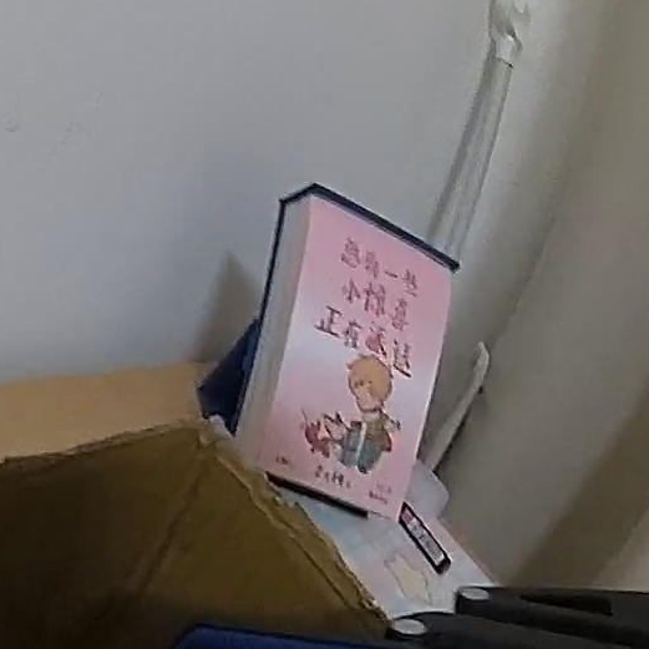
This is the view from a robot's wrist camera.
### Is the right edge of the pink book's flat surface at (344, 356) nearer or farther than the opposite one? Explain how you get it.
Normal (right, down, forward): (0.49, 0.00, -0.87)
Result: farther

